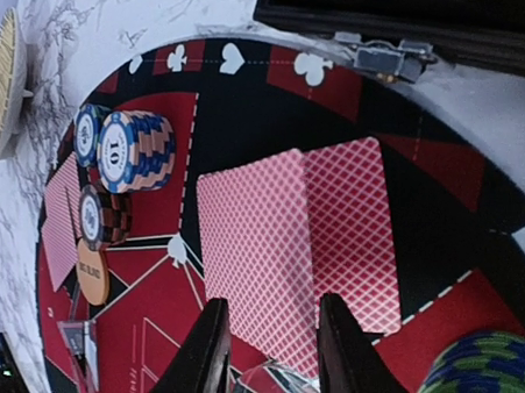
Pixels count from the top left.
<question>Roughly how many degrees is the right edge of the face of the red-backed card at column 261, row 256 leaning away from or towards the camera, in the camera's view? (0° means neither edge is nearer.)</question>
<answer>Towards by 51 degrees</answer>
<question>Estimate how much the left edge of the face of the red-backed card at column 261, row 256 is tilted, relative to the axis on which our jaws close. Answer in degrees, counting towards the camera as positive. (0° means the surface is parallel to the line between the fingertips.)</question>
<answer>-49</answer>
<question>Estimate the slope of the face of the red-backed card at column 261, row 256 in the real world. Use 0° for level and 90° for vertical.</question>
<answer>8 degrees</answer>
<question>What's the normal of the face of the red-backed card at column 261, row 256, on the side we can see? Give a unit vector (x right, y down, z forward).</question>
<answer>x=-0.77, y=0.00, z=-0.64</answer>
